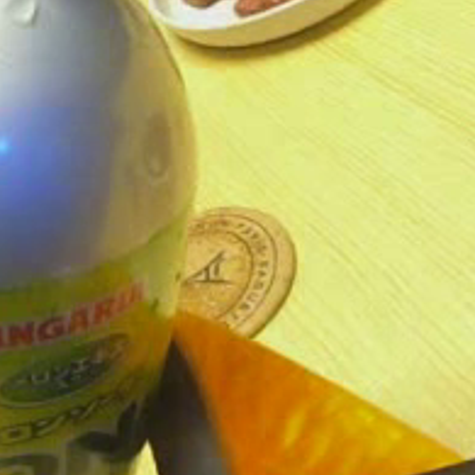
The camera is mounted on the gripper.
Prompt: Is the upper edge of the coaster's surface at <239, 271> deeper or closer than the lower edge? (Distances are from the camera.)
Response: Deeper.

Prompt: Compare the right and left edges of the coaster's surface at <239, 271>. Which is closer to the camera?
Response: The right edge.

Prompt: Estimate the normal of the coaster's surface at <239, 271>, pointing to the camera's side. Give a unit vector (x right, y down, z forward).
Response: x=-0.45, y=-0.53, z=-0.72

